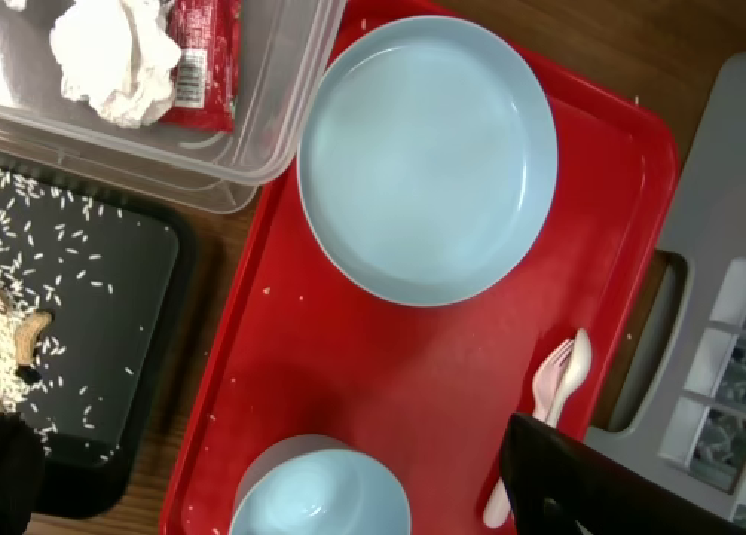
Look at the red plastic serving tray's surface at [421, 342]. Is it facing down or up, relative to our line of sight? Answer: down
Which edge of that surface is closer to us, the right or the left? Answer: left
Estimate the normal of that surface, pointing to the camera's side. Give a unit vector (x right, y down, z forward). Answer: (0.41, 0.12, -0.91)
